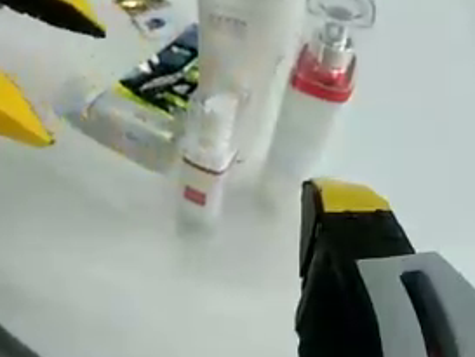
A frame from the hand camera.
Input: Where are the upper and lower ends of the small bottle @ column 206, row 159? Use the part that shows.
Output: column 213, row 91 and column 196, row 226
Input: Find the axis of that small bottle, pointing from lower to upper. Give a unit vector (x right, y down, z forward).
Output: [0.13, -0.70, -0.70]
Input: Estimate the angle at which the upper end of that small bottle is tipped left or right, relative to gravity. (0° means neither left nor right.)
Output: 2° left
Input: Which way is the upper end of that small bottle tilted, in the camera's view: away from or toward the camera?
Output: toward
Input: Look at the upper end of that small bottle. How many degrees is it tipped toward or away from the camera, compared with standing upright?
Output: 10° away
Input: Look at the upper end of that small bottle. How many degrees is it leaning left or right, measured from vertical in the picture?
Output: 7° right
